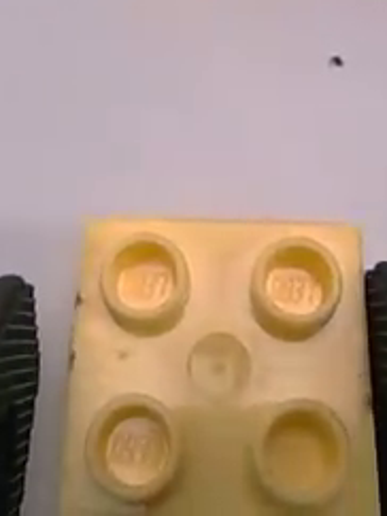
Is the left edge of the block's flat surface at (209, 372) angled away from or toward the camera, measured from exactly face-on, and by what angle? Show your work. Normal (right, down, forward): x=-0.03, y=-0.22, z=-0.97
Result: away by 1°
